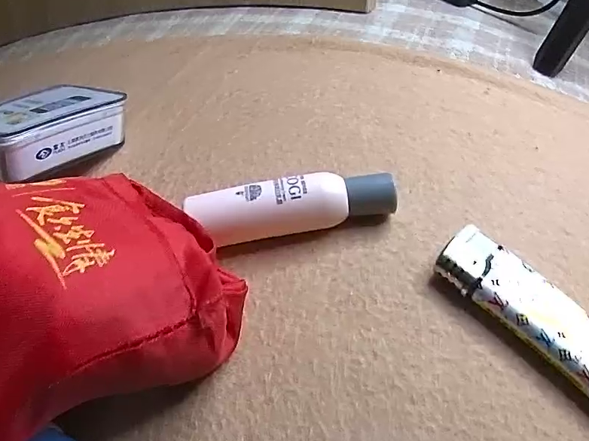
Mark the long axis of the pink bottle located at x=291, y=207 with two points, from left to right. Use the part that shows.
x=186, y=228 and x=397, y=194
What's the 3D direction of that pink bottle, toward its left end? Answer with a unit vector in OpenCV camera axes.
[-0.98, 0.16, -0.08]
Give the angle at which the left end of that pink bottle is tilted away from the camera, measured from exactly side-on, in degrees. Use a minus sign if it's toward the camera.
-5
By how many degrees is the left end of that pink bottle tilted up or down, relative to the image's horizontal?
9° down
